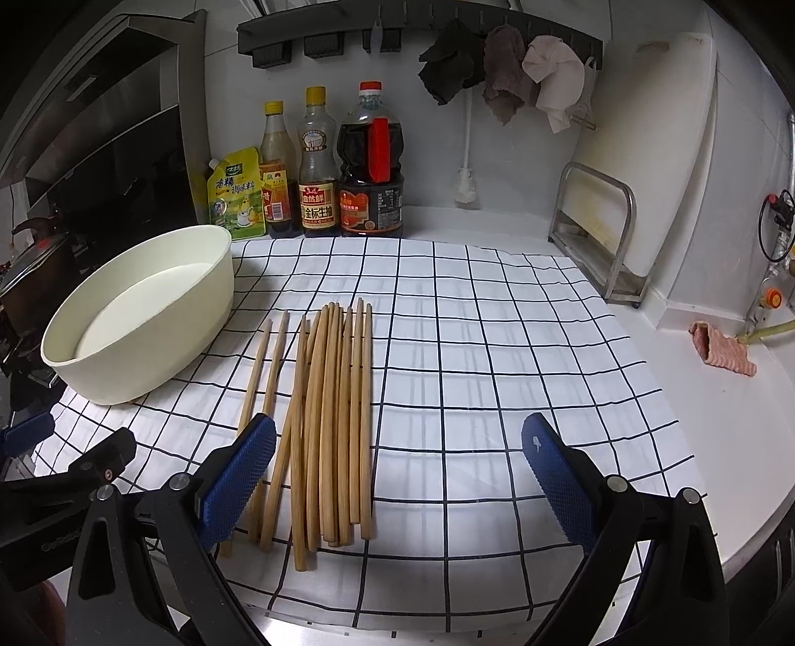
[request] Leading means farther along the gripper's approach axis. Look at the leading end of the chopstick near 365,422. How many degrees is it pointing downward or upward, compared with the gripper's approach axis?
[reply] 26° upward
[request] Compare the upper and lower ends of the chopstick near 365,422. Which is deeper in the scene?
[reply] the upper end
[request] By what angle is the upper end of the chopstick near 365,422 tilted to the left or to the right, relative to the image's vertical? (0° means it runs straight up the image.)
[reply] 1° to the right
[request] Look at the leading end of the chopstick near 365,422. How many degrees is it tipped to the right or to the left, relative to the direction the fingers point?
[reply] 3° to the left
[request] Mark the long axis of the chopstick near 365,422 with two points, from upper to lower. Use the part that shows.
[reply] 369,303 and 365,539
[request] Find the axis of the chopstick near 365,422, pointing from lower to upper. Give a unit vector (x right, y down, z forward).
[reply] (-0.05, -0.61, 0.79)
